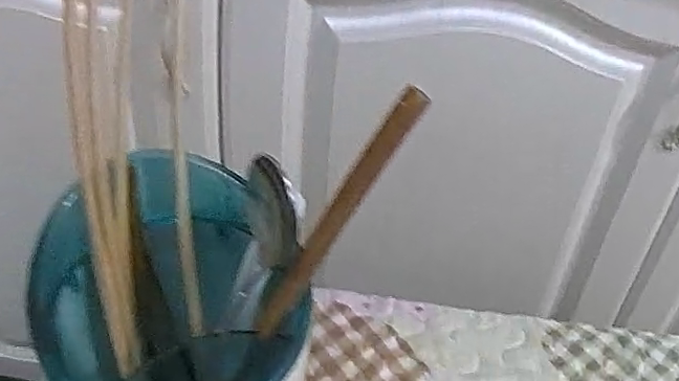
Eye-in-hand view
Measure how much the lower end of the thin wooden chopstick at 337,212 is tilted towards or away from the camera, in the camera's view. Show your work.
Ends: lower 260,337; upper 421,91
Axis, upper to lower (right, down, forward): x=-0.54, y=0.81, z=0.24
Result: away from the camera by 16 degrees
